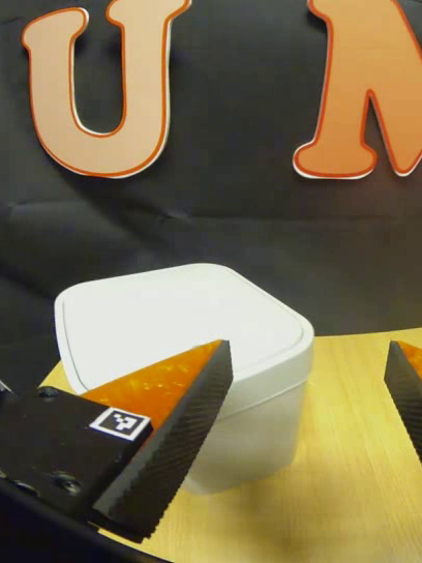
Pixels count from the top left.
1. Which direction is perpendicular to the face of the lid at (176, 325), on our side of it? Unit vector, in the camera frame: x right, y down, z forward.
x=-0.04, y=-0.86, z=-0.50
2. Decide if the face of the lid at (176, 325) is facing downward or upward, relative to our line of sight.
Upward.
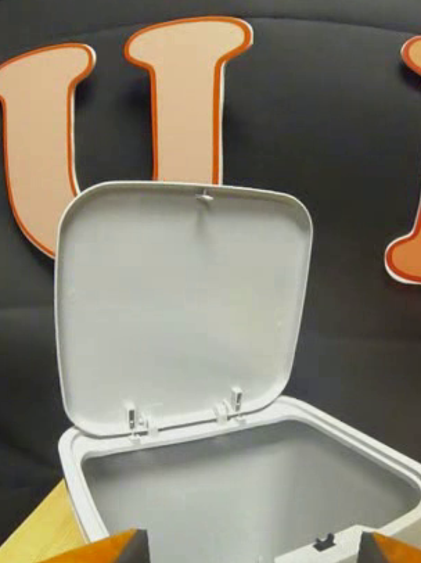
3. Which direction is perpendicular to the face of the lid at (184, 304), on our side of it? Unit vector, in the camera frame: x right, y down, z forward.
x=0.47, y=0.21, z=-0.86
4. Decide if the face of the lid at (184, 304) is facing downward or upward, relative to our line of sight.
Downward.
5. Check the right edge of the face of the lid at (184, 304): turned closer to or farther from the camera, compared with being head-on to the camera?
Farther from the camera.
